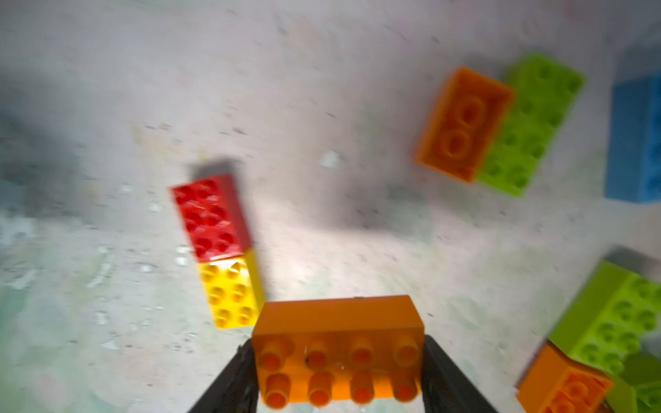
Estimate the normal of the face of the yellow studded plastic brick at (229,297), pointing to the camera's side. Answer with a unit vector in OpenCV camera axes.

x=0.02, y=0.25, z=-0.97

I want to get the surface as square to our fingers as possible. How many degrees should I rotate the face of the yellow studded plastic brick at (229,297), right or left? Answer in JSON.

{"turn": "left", "degrees": 3}

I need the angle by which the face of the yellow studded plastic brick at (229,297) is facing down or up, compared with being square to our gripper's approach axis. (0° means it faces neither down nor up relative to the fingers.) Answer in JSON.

{"direction": "up", "degrees": 11}

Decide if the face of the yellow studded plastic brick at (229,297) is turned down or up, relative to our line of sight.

down

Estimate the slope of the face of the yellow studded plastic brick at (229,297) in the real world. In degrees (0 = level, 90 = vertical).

7 deg

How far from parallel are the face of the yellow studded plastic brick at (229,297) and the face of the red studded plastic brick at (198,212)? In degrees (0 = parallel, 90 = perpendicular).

4 deg

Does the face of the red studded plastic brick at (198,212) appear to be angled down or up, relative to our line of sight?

down

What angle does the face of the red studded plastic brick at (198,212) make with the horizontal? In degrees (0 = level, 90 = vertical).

7 deg

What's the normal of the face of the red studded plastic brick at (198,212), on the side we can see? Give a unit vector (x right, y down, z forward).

x=0.03, y=0.19, z=-0.98

